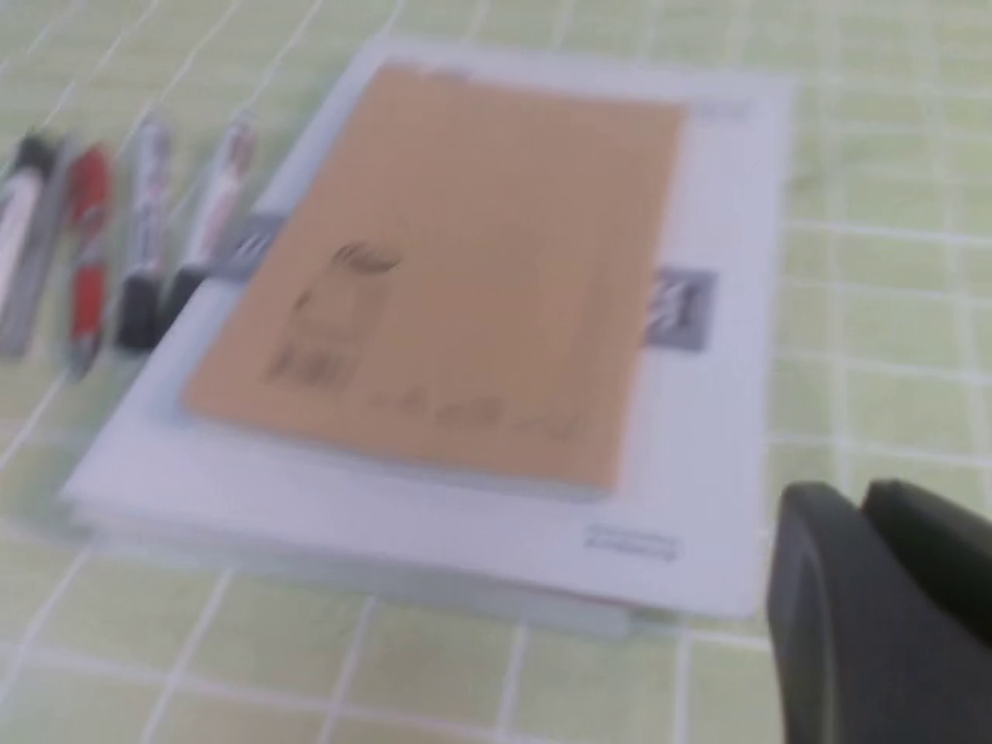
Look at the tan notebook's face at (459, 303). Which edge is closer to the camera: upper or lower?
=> Lower
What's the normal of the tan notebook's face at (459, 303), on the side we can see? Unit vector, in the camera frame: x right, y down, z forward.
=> x=0.01, y=-0.67, z=-0.74
